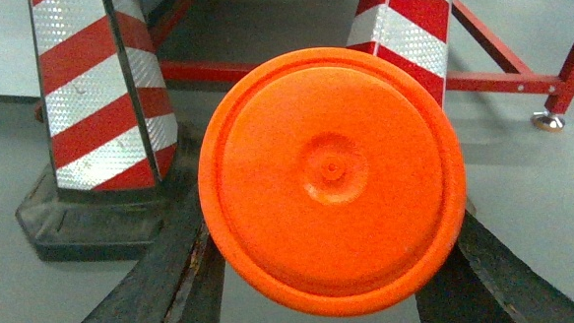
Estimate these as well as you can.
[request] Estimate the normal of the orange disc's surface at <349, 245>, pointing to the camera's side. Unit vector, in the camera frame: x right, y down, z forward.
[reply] x=0.00, y=0.06, z=-1.00
